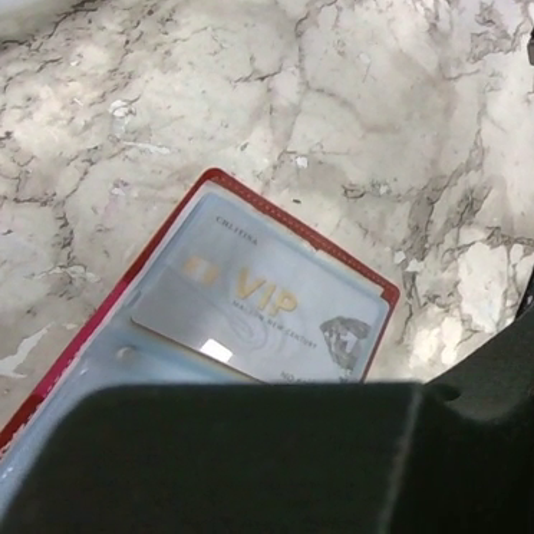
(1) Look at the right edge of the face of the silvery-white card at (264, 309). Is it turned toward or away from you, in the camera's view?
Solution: Away
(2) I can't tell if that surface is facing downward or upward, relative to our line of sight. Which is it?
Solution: Up
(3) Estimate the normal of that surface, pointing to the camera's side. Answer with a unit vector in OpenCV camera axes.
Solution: [0.46, -0.23, -0.86]
